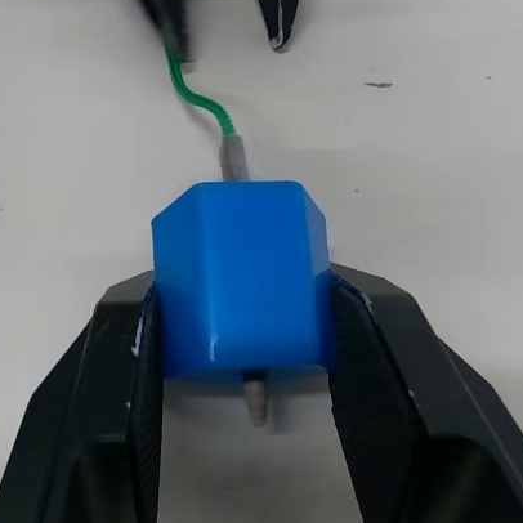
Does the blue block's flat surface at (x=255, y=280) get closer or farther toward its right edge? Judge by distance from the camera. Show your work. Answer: Normal (right, down, forward): x=0.23, y=-0.26, z=-0.94
Result: Farther.
